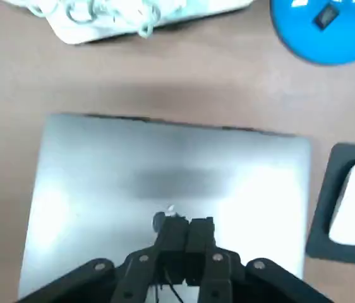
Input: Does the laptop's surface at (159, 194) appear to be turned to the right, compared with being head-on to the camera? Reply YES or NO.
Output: NO
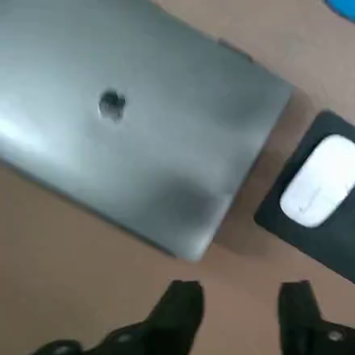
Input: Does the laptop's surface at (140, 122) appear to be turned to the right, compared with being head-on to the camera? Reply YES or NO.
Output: NO
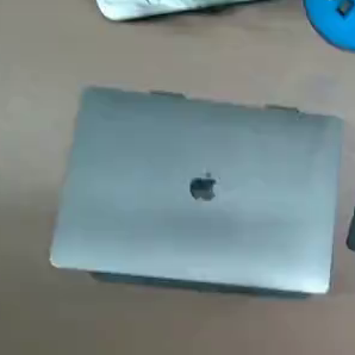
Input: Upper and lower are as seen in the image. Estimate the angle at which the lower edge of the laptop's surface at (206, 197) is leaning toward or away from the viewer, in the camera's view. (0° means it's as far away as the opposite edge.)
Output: 15° toward
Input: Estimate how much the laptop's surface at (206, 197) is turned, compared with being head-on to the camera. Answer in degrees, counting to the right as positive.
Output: -8
